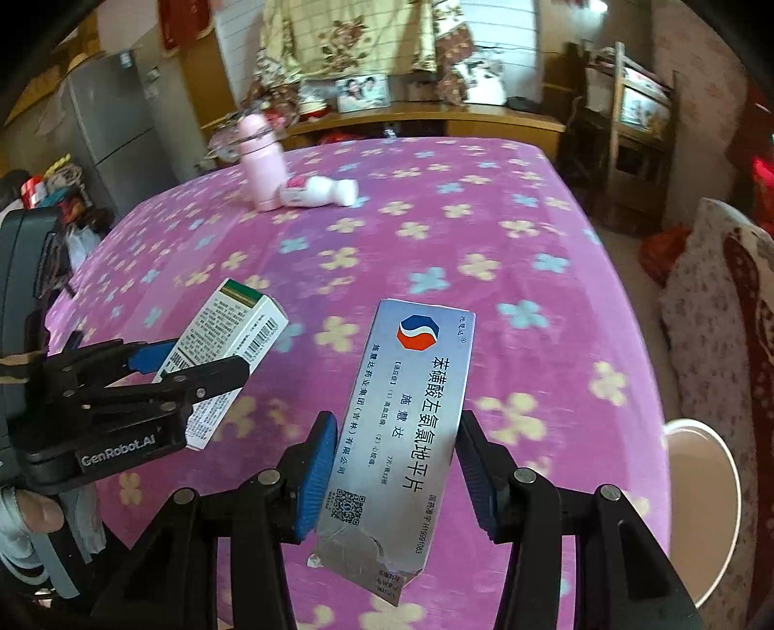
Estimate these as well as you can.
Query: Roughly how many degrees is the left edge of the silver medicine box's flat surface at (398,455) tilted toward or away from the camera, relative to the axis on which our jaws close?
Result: Away from the camera by 8 degrees
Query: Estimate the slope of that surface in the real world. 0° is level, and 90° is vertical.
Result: 9 degrees
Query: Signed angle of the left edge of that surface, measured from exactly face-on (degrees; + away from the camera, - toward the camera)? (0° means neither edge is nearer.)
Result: 6
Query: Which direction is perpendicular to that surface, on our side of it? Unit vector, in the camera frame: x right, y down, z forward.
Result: [-0.14, -0.54, -0.83]
